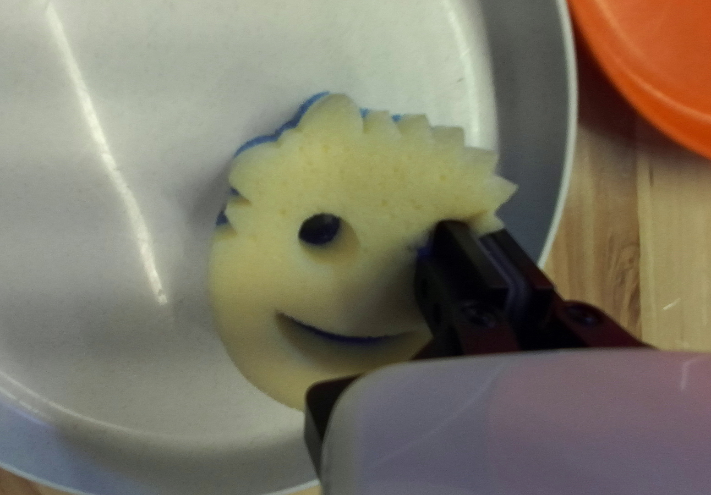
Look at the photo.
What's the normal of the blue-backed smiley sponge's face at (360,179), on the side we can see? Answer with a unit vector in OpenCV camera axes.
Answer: (0.13, 0.35, -0.93)
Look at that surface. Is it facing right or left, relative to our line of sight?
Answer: right
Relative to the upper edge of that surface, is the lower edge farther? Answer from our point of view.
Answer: yep
